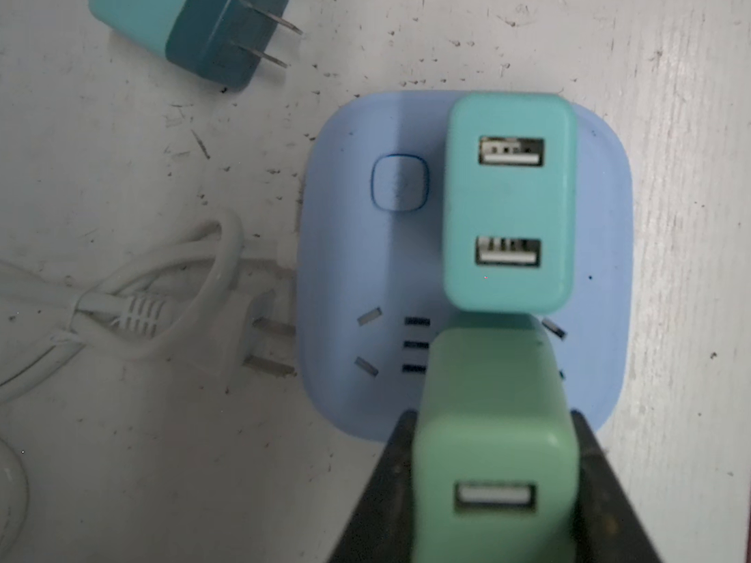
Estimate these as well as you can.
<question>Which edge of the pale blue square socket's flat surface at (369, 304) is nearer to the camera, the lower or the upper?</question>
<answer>upper</answer>
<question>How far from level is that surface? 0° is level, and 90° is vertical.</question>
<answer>2°</answer>
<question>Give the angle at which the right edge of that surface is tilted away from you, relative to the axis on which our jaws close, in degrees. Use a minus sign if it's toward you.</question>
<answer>-4</answer>
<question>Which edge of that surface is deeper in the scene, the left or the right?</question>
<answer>left</answer>
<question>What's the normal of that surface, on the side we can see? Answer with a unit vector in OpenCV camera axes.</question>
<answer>[-0.29, 0.20, -0.93]</answer>
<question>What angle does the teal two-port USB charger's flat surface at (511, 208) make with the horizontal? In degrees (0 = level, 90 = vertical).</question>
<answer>1°</answer>
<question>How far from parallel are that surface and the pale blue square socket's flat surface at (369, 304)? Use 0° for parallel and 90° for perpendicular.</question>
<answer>3°</answer>
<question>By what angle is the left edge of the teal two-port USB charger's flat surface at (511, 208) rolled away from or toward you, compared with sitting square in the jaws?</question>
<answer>2° away</answer>
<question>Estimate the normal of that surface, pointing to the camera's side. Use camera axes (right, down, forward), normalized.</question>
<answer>[-0.25, 0.21, -0.95]</answer>
